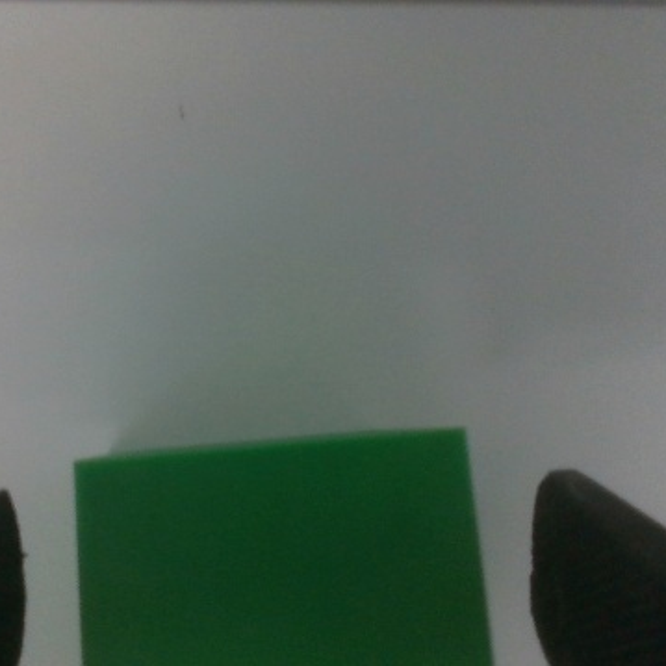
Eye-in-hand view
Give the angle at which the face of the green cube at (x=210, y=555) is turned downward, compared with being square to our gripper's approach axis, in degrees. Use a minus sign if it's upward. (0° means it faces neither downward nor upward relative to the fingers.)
-34

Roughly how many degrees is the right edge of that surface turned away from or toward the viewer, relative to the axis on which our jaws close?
away by 3°

